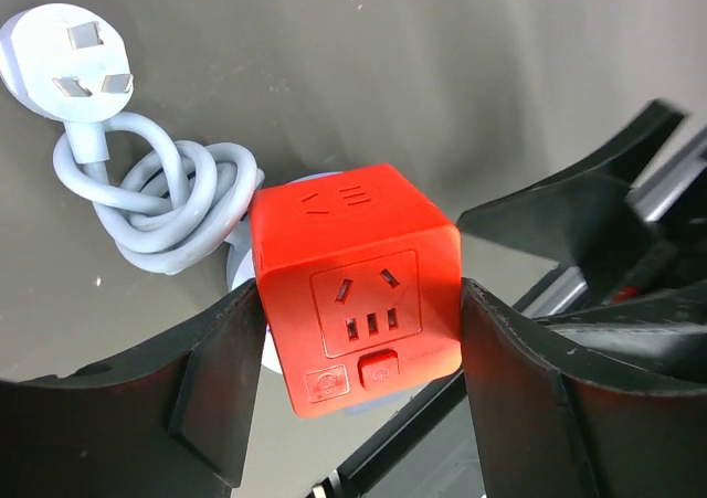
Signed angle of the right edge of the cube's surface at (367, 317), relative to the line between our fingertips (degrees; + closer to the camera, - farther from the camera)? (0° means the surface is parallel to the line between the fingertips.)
-15
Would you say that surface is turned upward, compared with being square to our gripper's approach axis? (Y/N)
Y
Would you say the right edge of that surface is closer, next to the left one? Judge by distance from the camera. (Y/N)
N
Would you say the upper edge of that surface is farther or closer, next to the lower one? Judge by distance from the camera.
closer
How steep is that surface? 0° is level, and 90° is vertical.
17 deg
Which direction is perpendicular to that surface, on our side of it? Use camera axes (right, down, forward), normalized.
[0.24, 0.44, -0.87]
